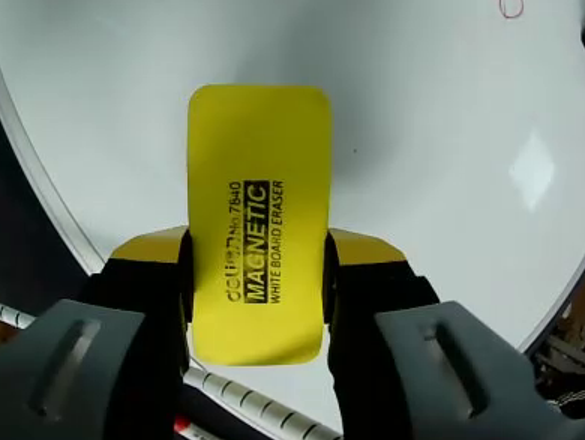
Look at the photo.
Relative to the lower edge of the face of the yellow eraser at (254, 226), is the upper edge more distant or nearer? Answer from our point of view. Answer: nearer
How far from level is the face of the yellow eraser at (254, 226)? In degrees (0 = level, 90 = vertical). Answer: 3 degrees
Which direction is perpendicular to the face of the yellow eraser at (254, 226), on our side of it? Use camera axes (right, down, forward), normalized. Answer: (0.12, 0.18, -0.98)
